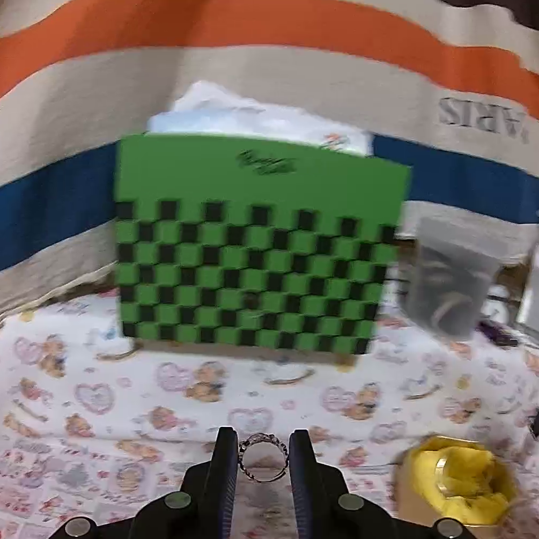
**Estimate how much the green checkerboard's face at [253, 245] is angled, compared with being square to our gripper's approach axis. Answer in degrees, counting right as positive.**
2

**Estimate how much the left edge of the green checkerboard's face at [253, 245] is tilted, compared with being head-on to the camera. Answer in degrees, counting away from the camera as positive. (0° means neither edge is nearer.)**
-2

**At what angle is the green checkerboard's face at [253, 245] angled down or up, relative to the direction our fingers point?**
down by 15°

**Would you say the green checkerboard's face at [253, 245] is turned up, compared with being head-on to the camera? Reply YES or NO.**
NO

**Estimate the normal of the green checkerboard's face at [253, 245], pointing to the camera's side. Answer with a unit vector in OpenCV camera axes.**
x=0.08, y=0.27, z=-0.96

